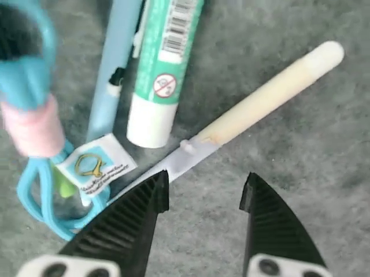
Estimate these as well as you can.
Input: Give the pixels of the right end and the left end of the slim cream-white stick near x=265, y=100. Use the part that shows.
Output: x=341, y=45 and x=203, y=145
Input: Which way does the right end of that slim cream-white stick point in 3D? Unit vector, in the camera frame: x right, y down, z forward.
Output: (0.75, -0.57, -0.32)
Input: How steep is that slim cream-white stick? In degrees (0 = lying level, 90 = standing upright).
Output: 1°
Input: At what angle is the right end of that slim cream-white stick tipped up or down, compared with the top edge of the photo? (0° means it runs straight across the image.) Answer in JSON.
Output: {"direction": "up", "degrees": 36}
